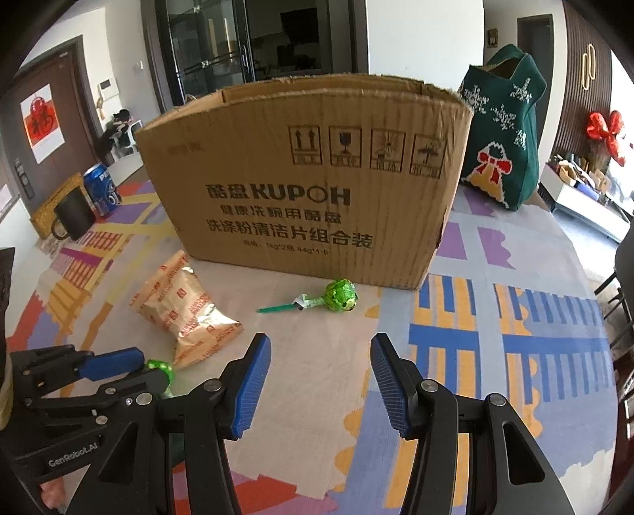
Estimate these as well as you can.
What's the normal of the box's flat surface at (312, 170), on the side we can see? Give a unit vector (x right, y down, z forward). [-0.24, 0.73, -0.64]
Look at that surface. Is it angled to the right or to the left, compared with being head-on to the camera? left
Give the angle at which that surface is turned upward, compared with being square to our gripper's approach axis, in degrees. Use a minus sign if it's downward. -38
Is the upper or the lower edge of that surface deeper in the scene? lower
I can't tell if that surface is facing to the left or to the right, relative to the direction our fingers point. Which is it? left
